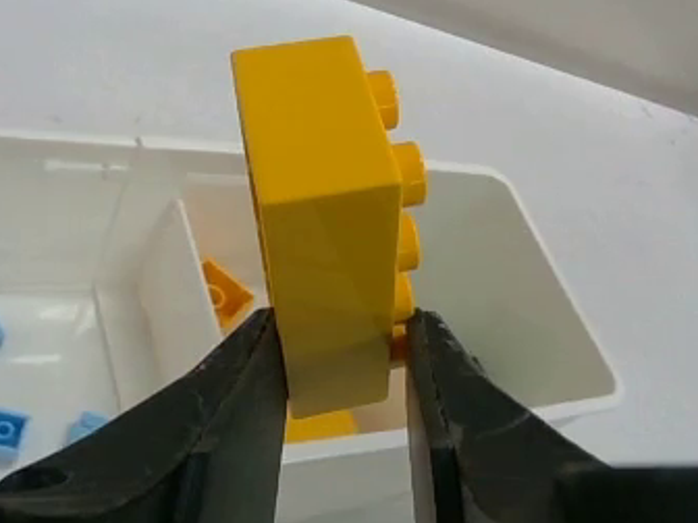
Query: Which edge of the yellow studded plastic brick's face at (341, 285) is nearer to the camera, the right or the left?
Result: the left edge
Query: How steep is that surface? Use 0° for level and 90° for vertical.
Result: 87 degrees
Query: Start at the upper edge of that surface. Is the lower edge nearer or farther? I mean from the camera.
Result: farther
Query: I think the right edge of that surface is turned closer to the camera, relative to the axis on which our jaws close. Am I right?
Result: no
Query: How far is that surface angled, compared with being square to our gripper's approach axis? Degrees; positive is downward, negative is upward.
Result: 4
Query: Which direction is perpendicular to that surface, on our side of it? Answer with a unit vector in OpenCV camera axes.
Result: [0.13, 0.82, -0.56]
